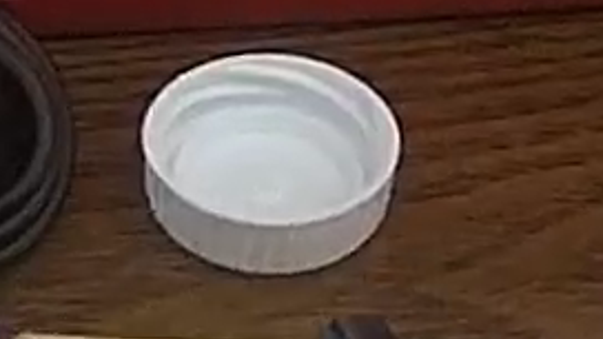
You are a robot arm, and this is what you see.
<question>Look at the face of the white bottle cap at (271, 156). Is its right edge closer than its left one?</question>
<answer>no</answer>
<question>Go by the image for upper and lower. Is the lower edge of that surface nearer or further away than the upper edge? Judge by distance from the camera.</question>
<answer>nearer</answer>
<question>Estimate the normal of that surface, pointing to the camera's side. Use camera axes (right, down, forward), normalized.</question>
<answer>(0.13, -0.67, -0.73)</answer>
